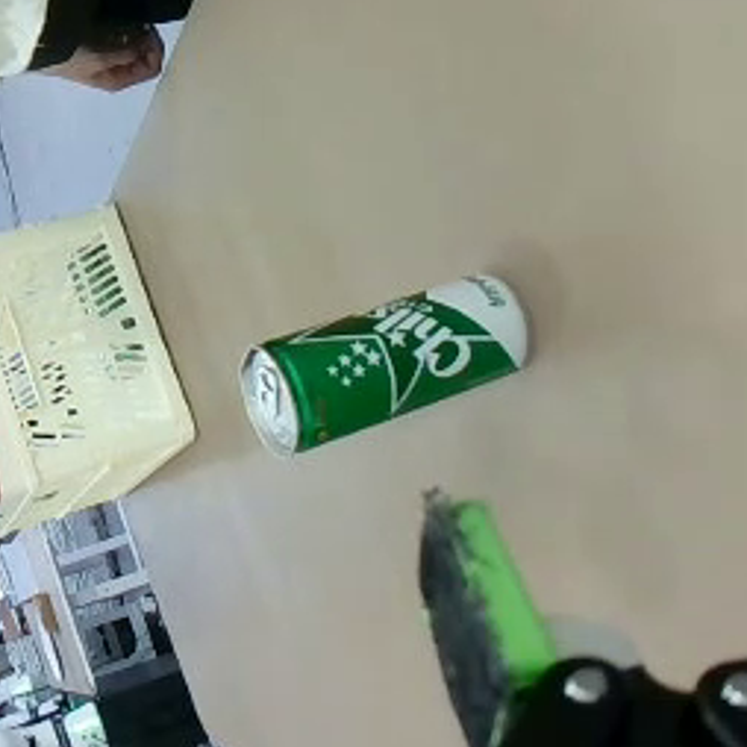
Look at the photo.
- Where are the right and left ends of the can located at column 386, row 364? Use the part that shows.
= column 525, row 315 and column 247, row 410
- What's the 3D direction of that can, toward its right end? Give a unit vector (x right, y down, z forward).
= x=0.82, y=-0.28, z=0.49
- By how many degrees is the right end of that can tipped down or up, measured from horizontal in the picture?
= Up by 19°
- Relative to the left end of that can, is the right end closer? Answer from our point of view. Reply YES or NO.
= NO
